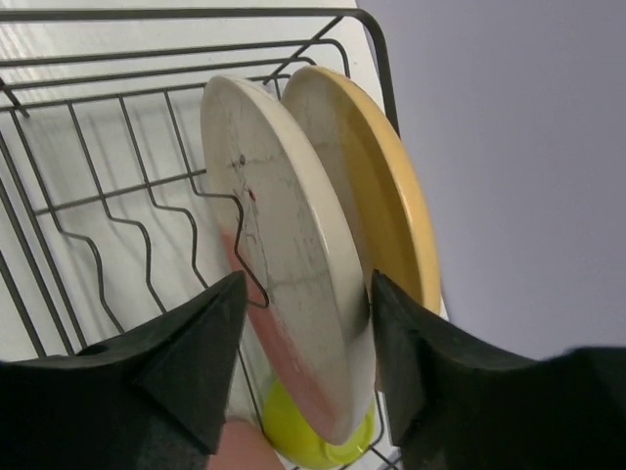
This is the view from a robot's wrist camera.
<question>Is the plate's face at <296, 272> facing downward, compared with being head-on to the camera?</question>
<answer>yes</answer>
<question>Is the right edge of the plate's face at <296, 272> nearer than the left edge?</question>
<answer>yes</answer>
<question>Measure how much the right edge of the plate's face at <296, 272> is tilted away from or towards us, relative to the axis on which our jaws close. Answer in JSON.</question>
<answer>{"direction": "towards", "degrees": 62}</answer>
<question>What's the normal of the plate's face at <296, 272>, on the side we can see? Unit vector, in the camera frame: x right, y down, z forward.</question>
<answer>(-0.89, 0.27, -0.36)</answer>
